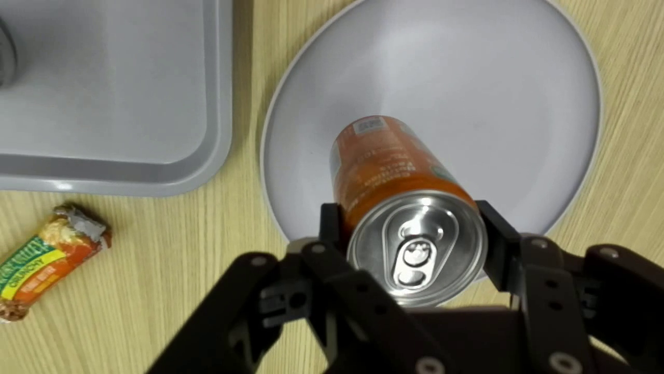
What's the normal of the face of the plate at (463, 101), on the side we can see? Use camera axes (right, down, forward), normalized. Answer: x=0.09, y=0.47, z=-0.88
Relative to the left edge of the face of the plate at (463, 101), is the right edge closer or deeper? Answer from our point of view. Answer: deeper
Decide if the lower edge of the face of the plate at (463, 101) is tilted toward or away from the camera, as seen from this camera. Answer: away from the camera
